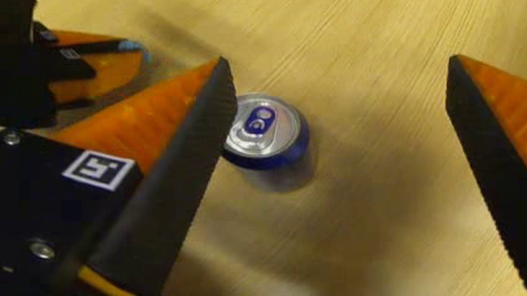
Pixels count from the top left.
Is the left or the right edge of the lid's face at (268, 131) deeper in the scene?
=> Left
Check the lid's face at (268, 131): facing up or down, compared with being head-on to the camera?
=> Up
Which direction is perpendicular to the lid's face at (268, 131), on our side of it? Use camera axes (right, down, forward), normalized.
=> (-0.20, -0.26, -0.94)
